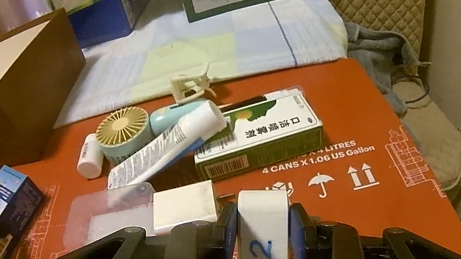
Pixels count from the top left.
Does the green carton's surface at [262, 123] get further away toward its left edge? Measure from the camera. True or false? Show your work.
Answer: Normal (right, down, forward): [-0.20, -0.72, -0.67]
Result: True.
